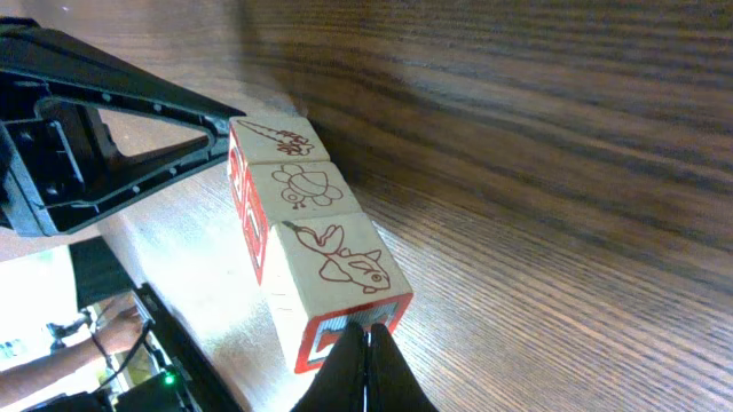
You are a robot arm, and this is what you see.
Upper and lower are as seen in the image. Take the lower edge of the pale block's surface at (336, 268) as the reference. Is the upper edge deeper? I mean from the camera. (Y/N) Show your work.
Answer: Normal (right, down, forward): x=0.22, y=-0.75, z=-0.63
Result: Y
